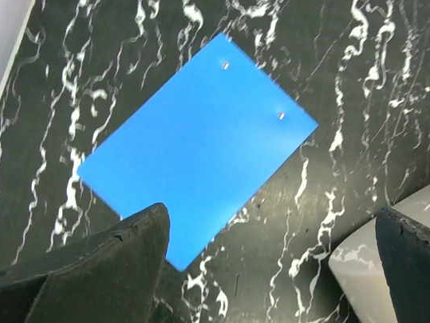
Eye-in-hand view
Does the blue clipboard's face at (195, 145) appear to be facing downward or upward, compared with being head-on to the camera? Up.
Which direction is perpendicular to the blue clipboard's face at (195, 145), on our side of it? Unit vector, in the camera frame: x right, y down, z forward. (0.02, -0.17, -0.99)
